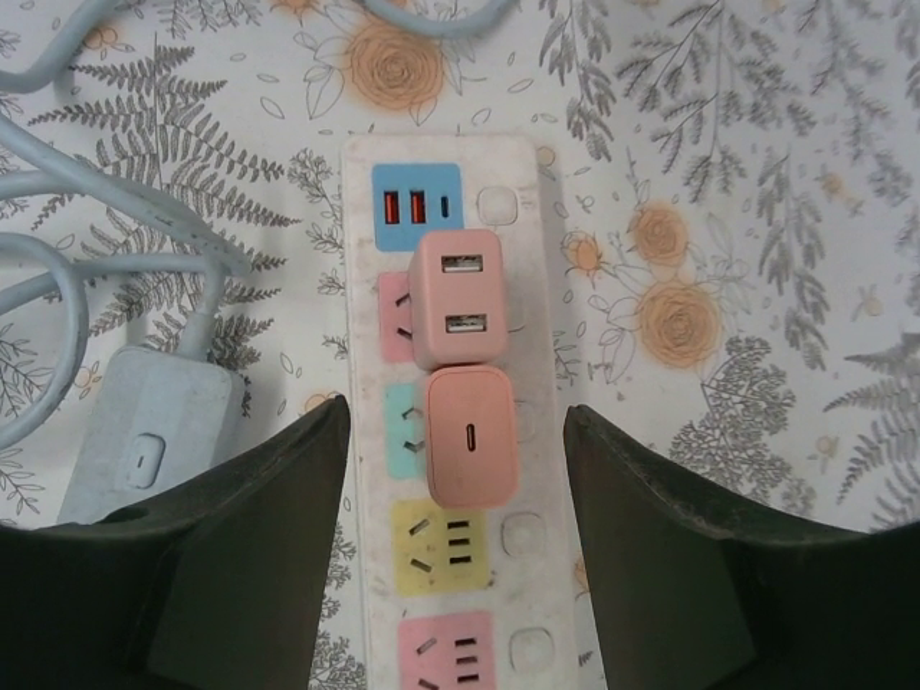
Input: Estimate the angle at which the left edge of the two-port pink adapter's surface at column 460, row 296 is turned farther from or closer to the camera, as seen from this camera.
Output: 8 deg closer to the camera
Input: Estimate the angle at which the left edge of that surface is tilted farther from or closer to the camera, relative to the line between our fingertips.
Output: 9 deg closer to the camera
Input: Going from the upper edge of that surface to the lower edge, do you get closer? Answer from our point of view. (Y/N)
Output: Y
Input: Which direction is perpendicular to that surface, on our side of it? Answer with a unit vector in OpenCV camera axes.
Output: (0.14, -0.09, -0.99)
